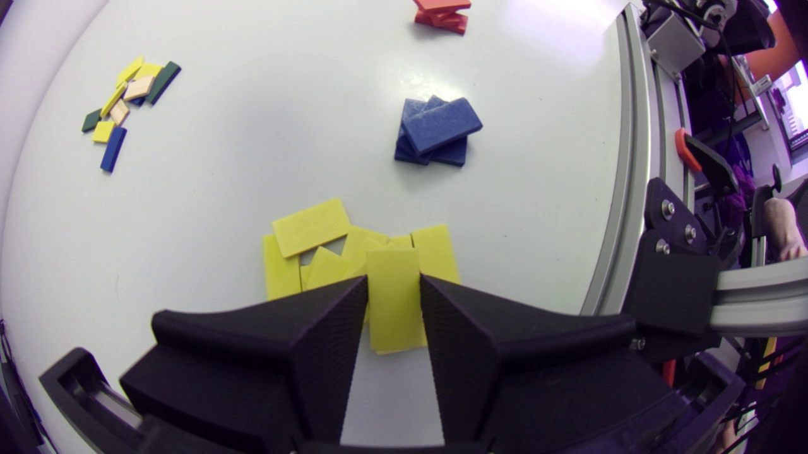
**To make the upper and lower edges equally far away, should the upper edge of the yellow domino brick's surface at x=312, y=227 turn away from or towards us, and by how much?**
turn it 8 degrees towards us

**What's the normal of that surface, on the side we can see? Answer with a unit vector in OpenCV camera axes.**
[0.13, -0.14, -0.98]

